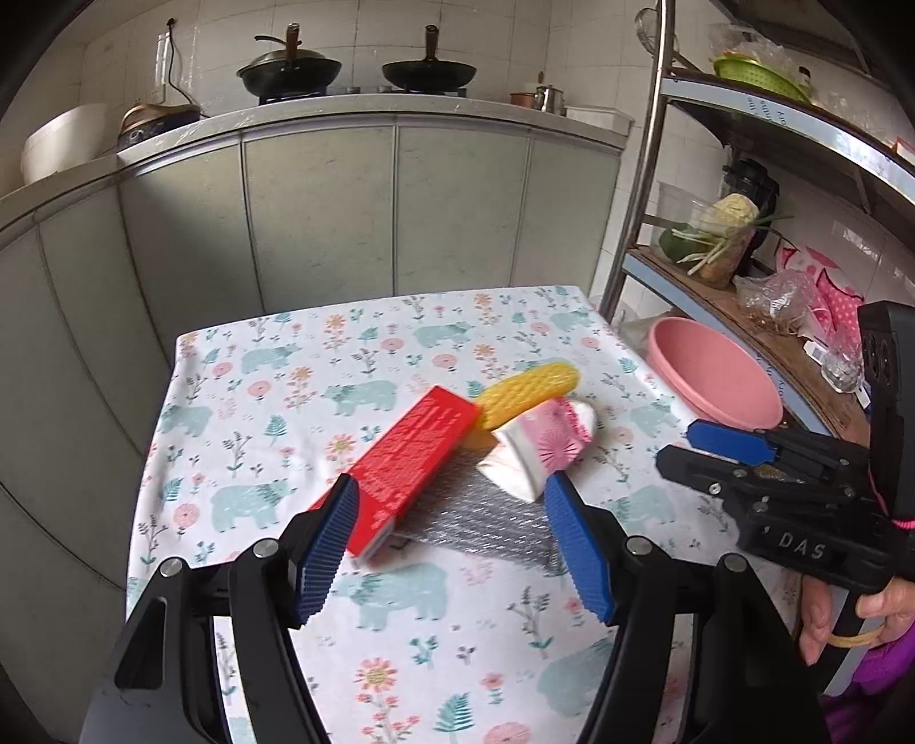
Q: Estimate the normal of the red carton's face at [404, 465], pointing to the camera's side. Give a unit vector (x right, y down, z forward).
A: x=0.12, y=-0.75, z=-0.65
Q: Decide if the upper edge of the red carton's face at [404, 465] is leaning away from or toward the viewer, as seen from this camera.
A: away
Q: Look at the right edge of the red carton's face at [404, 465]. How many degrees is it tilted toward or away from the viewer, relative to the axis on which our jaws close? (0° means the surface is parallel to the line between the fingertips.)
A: 6° away
